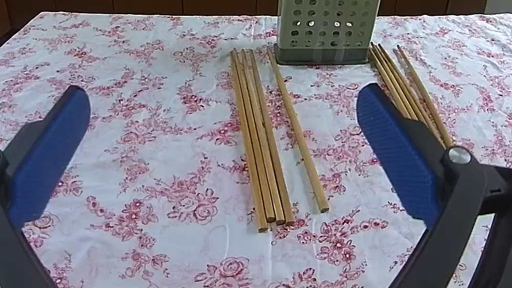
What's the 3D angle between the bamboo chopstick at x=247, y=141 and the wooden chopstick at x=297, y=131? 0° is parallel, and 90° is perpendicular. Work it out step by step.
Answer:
Ends: upper x=230, y=50; lower x=264, y=231
Axis, lower to upper (right, down, forward): (-0.15, -0.72, 0.68)
Other ends: upper x=268, y=49; lower x=325, y=212
Other axis, lower to upper: (-0.14, -0.72, 0.68)
Result: 1°
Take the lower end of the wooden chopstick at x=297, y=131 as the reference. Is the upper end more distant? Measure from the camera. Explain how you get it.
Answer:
Ends: upper x=268, y=49; lower x=325, y=212
Axis, lower to upper (right, down, forward): (-0.14, -0.72, 0.68)
Result: Yes
